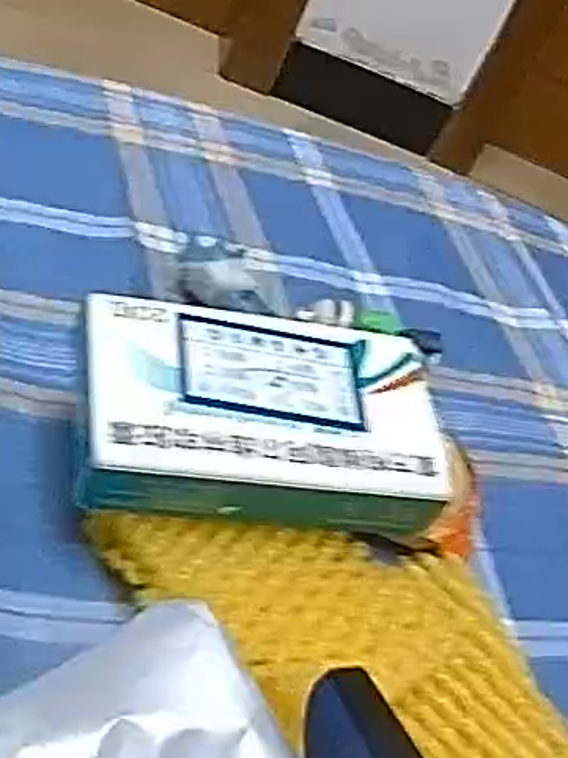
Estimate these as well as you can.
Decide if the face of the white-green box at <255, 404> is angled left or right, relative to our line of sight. right
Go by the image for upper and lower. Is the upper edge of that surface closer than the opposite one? no
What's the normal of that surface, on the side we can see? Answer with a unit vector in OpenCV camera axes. x=0.38, y=-0.60, z=-0.71
